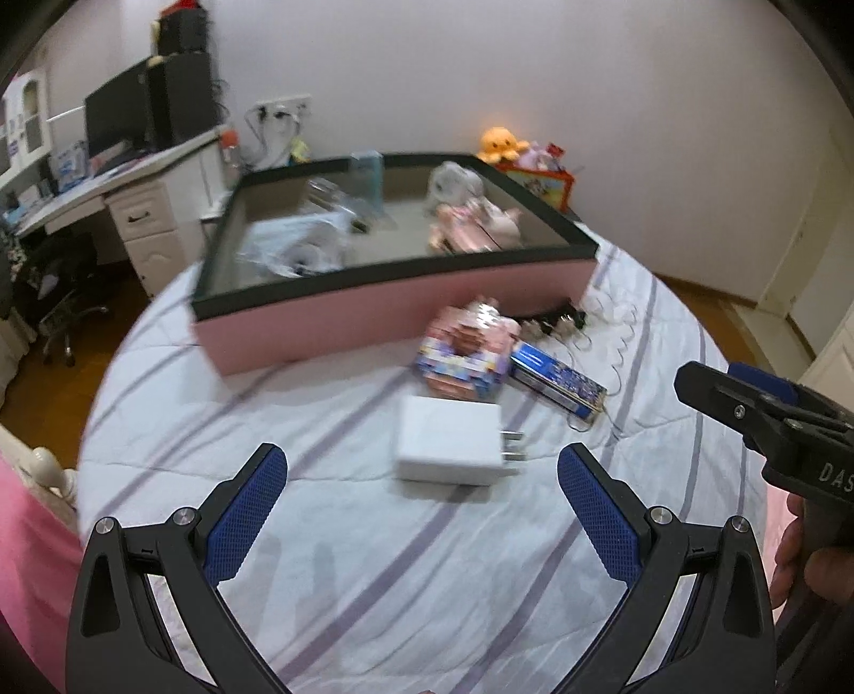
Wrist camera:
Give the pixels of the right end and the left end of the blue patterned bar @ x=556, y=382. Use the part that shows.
x=602, y=410 and x=510, y=354
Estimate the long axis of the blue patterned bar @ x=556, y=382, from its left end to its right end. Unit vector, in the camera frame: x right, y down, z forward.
[0.79, 0.49, -0.37]
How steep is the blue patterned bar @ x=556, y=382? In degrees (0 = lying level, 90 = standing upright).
0°
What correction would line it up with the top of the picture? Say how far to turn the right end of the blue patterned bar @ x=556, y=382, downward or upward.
turn it 31° up
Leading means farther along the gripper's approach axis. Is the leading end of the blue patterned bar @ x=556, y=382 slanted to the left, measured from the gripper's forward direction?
yes
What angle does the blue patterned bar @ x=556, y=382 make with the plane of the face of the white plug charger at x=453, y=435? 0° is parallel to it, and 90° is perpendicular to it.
0°
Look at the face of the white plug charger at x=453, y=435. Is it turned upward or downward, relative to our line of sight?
up
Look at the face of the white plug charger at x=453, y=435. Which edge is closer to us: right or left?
left
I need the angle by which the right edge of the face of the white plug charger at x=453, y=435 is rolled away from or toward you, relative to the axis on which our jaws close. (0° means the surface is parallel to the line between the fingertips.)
3° away
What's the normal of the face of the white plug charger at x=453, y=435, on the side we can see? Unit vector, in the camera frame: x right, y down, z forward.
[0.09, -0.69, -0.71]
